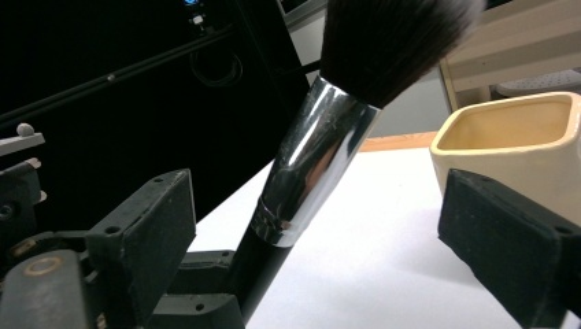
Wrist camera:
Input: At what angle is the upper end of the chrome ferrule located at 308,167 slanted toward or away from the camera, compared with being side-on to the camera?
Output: Toward the camera by 19°
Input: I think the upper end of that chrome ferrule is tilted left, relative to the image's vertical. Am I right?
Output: No
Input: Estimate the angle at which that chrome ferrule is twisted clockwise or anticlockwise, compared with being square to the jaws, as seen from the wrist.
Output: Clockwise by 25°
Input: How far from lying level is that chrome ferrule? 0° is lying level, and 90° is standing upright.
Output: 41°
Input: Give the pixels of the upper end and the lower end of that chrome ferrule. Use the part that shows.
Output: 348,91 and 267,242
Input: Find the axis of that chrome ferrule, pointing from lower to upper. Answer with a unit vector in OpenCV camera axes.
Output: (0.43, -0.84, -0.32)
